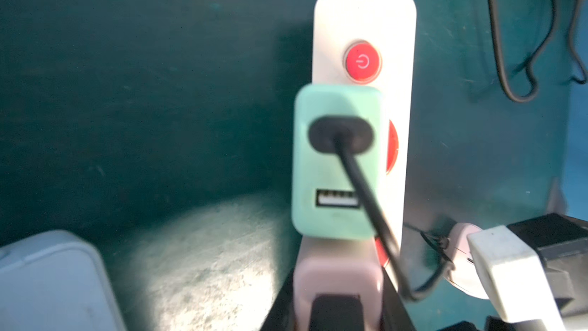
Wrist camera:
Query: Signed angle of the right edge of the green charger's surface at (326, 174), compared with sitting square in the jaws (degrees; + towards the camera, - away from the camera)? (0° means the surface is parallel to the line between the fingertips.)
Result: 2
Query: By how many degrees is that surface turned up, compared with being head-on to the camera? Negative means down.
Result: -17
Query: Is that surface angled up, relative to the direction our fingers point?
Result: Yes
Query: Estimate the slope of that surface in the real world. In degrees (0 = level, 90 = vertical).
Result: 37°
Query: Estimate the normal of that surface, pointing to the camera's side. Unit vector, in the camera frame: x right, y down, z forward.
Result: (-0.20, 0.25, -0.95)
